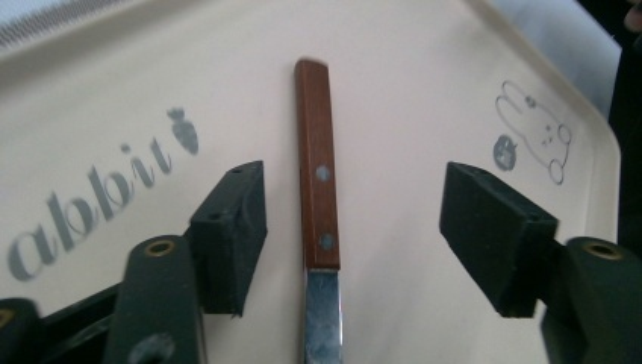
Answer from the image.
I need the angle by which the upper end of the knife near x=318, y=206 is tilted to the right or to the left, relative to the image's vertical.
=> left by 3 degrees
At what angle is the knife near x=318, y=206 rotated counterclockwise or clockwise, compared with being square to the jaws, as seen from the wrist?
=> CCW by 4 degrees
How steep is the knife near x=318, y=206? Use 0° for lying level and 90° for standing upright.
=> 2 degrees
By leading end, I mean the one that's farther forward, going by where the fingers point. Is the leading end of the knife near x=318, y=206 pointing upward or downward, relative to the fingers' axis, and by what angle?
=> up by 52 degrees
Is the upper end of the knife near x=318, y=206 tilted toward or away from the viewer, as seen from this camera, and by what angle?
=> away by 19 degrees
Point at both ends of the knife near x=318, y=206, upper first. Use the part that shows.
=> x=311, y=59 and x=326, y=363
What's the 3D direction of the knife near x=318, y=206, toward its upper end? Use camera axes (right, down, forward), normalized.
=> [-0.05, -0.94, 0.34]
